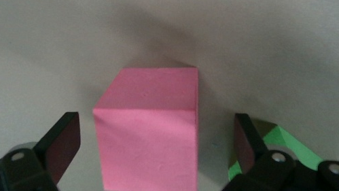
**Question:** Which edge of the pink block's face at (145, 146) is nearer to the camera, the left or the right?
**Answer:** The right edge.

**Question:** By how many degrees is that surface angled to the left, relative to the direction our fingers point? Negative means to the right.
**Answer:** 5

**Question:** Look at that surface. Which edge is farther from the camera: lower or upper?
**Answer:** The lower edge.

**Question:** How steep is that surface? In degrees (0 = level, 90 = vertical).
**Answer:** 0°.

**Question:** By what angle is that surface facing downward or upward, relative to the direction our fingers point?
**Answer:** 10° downward.

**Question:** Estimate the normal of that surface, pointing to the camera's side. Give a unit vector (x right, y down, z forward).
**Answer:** (-0.10, 0.49, -0.87)

